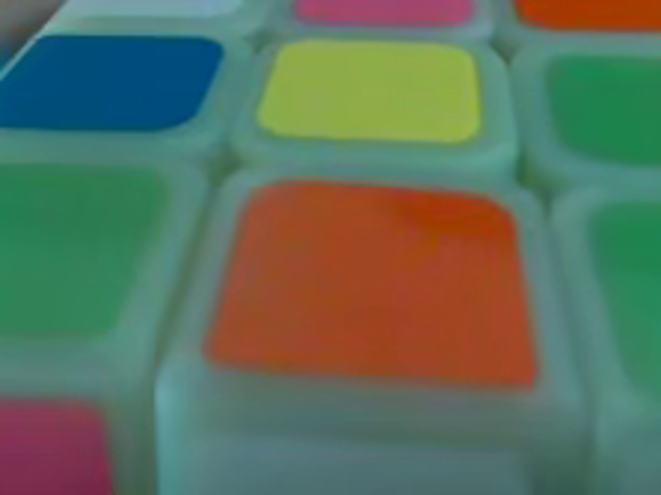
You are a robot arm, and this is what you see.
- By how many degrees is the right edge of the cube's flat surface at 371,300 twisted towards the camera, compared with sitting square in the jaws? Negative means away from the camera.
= 0
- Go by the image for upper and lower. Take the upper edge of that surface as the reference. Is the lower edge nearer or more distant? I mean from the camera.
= nearer
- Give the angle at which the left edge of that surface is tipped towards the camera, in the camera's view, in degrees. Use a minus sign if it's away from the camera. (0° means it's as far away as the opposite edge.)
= 2
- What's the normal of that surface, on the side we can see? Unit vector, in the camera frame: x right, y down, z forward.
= [0.00, -0.75, -0.67]
